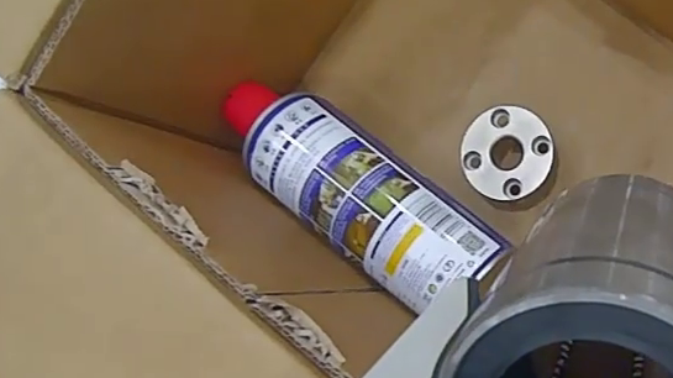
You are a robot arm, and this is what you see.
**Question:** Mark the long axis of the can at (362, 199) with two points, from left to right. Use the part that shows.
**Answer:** (233, 88) and (472, 295)

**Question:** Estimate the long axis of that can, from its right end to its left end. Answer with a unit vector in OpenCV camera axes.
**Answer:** x=-0.64, y=-0.59, z=0.49

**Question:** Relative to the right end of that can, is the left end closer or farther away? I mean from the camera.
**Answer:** Farther away

